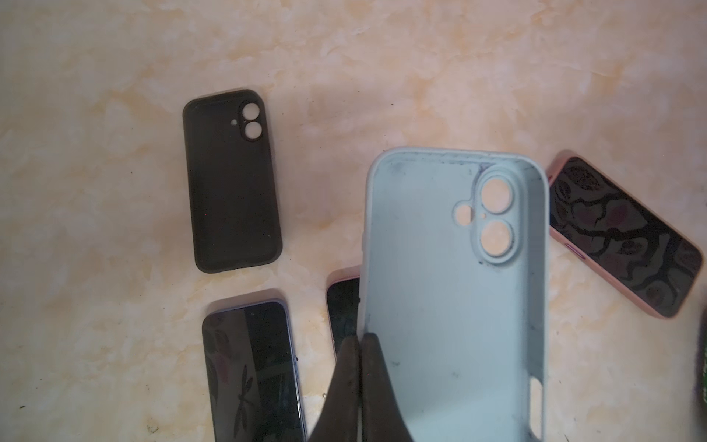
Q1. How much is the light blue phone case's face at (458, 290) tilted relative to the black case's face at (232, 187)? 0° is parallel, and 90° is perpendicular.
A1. 5°

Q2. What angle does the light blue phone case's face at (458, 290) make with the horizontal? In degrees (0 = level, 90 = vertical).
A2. 6°

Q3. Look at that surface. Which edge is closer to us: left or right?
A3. the left edge

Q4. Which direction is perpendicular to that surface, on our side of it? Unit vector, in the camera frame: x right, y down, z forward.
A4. (0.08, 0.00, -1.00)

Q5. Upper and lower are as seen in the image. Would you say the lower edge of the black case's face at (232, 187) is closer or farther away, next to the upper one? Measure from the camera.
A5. closer

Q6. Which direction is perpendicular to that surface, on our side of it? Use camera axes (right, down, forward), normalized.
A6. (0.03, -0.08, -1.00)

